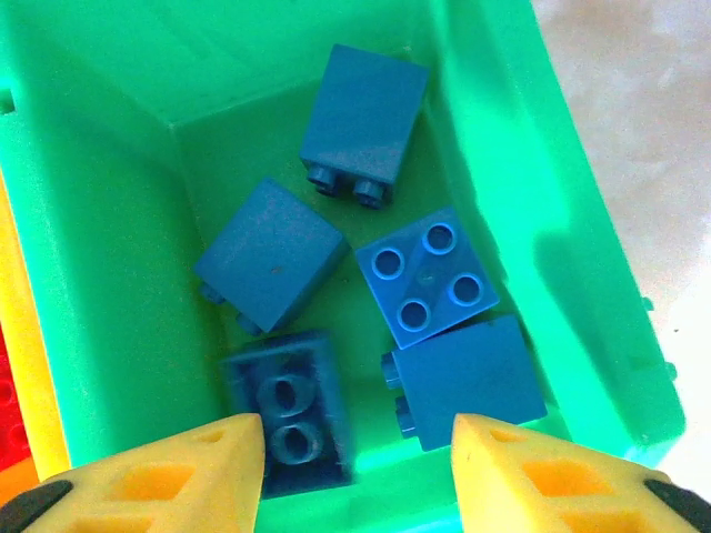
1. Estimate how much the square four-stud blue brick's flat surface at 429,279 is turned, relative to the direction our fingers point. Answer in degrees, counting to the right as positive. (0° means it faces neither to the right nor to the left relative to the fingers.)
-6
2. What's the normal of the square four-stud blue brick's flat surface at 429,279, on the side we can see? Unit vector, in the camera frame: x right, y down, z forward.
(-0.09, -0.04, -0.99)
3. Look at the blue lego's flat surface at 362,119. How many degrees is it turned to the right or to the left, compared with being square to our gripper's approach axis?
left by 6 deg
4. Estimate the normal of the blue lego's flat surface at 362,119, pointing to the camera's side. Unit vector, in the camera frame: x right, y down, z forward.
(-0.09, -0.05, -0.99)
